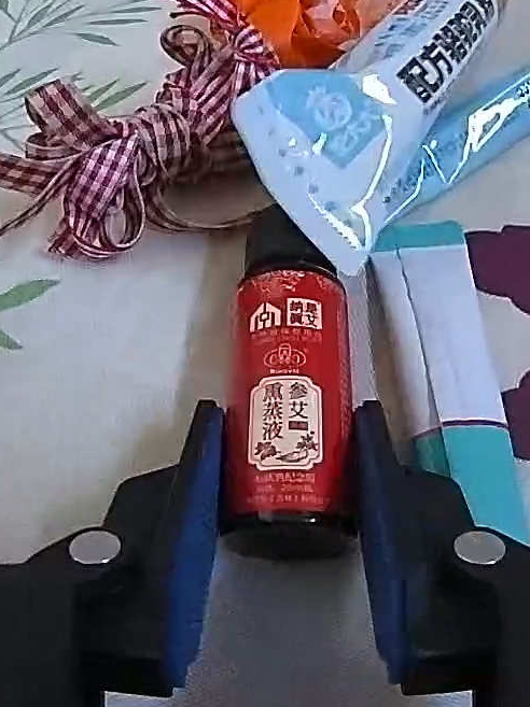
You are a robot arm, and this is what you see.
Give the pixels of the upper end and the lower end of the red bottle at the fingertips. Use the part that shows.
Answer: (289, 206) and (286, 558)
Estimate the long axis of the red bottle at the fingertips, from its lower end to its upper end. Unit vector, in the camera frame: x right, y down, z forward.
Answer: x=0.03, y=-0.87, z=0.50
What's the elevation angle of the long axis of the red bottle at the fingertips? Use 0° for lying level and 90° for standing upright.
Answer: 1°.
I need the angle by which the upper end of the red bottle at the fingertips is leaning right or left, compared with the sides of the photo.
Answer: 0°.
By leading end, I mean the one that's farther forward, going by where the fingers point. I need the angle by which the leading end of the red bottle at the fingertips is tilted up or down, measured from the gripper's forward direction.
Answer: Up by 37°.
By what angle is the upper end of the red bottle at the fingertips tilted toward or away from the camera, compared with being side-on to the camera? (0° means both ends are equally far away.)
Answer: Away by 29°.
